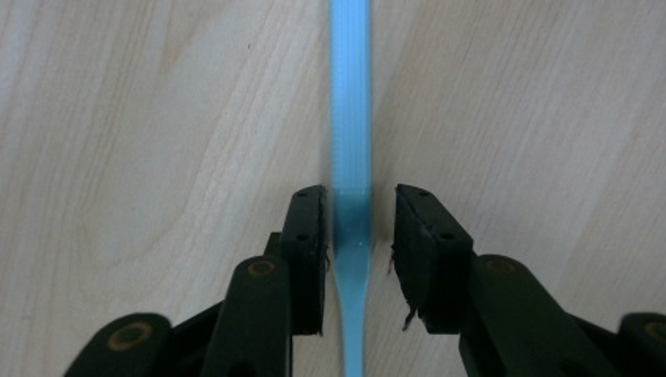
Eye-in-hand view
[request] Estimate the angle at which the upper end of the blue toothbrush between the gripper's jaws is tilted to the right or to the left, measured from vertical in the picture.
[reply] 0°
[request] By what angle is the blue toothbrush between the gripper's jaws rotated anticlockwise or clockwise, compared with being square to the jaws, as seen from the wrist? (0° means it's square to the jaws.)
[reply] anticlockwise by 1°
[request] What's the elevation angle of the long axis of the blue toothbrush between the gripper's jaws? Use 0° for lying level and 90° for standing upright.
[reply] 2°
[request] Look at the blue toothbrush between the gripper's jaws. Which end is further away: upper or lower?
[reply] lower
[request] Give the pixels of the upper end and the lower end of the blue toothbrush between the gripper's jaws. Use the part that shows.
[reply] (x=350, y=0) and (x=352, y=376)
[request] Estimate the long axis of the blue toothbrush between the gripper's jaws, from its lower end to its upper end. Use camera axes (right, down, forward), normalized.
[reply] [-0.01, -0.99, -0.13]
